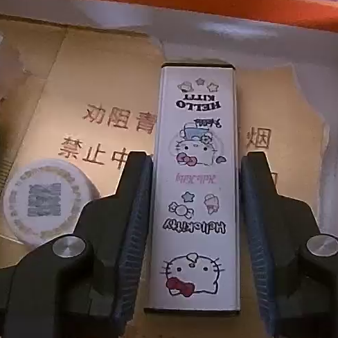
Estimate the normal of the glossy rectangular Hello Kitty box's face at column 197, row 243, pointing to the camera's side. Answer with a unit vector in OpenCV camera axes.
[-0.09, -0.24, -0.97]

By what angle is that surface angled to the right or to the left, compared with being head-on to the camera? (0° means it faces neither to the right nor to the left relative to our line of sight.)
To the left by 2 degrees.

